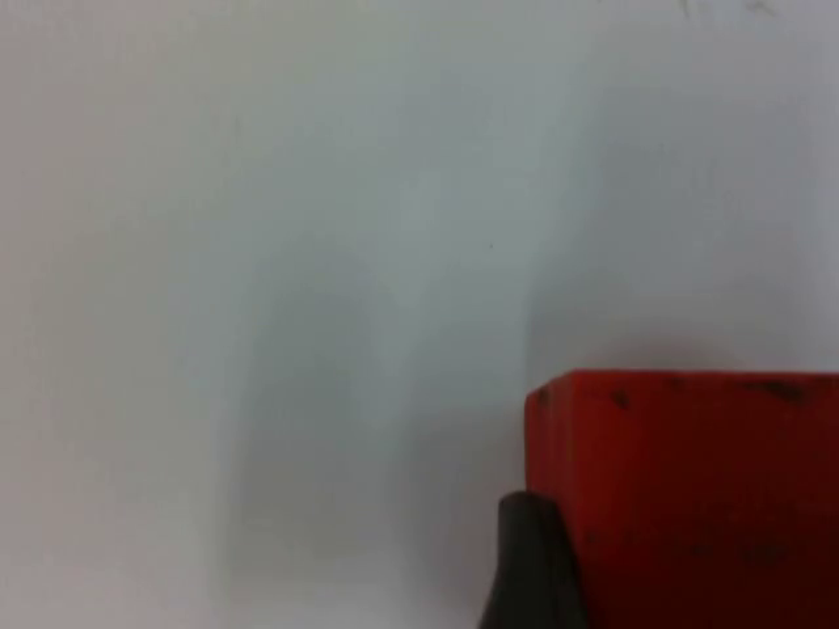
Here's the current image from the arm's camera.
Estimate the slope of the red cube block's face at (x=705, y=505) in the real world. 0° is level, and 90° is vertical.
9°

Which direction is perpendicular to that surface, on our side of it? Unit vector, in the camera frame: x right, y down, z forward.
x=-0.18, y=-0.20, z=-0.96

